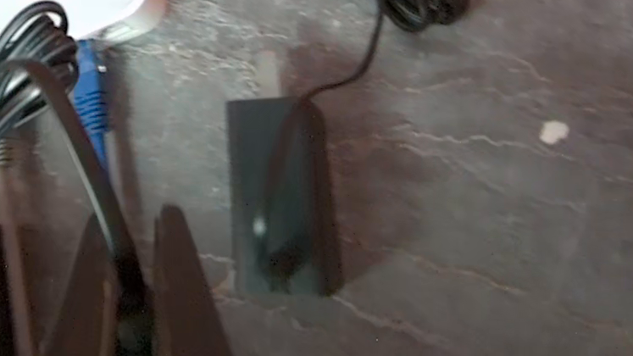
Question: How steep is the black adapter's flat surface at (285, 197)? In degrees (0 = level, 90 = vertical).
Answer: 1°.

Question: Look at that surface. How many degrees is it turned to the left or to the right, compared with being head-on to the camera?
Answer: 10° to the left.

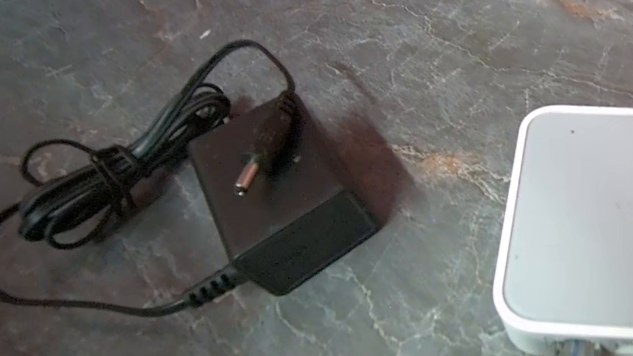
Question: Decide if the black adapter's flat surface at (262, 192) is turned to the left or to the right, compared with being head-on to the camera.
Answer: To the left.

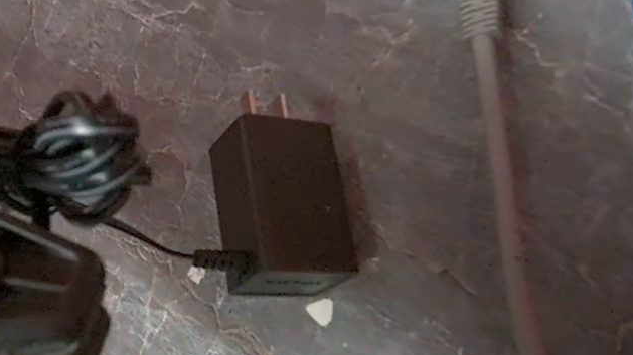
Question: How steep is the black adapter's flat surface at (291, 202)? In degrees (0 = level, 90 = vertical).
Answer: 51°.

